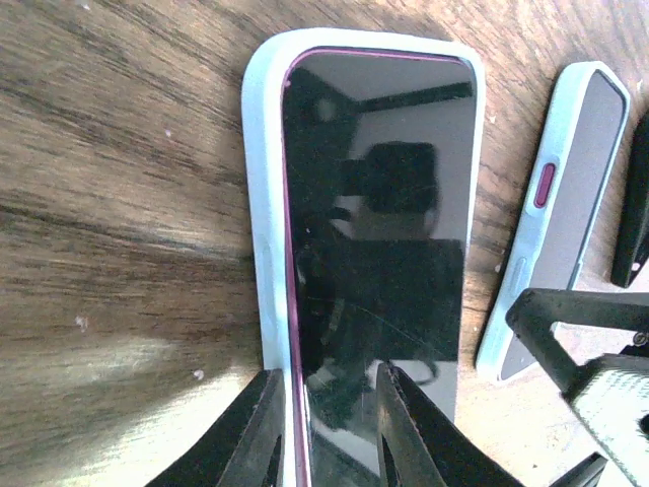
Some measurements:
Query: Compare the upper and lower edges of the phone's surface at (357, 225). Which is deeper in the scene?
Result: Lower
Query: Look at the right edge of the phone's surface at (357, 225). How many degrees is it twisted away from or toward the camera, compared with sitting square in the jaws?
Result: 40° away
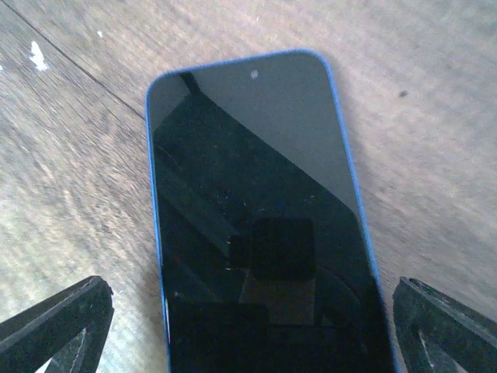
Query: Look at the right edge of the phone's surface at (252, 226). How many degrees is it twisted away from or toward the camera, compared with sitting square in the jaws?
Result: 1° toward
